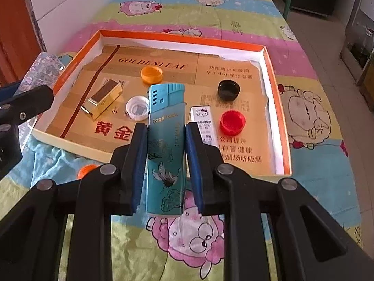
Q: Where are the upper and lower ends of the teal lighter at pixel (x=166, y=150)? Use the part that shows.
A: (x=168, y=83) and (x=165, y=216)
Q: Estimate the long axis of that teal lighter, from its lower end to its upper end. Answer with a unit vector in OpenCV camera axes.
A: (-0.01, -0.99, 0.14)
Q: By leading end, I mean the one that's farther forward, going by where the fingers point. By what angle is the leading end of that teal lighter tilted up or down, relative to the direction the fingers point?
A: 49° up.
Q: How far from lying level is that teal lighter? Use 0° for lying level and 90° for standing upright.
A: 24°.
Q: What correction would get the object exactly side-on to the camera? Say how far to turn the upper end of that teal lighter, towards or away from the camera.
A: Turn it 6° towards the camera.
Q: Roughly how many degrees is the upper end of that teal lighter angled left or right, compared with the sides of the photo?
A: 1° right.
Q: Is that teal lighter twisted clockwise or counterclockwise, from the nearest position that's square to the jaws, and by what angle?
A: 1° clockwise.
